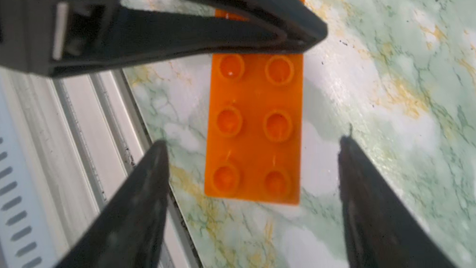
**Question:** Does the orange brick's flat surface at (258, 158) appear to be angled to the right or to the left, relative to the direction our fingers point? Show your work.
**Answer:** Normal (right, down, forward): x=-0.15, y=0.30, z=-0.94
Fingers: x=0.02, y=-0.78, z=0.63
Result: To the left

